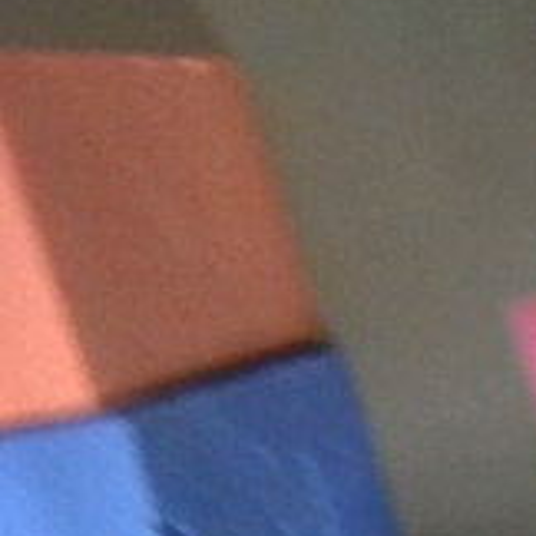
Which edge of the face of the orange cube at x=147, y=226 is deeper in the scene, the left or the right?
The right edge.
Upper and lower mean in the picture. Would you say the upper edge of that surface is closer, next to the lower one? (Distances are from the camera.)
No.
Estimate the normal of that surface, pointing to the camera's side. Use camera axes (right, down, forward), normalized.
x=0.79, y=-0.20, z=-0.58
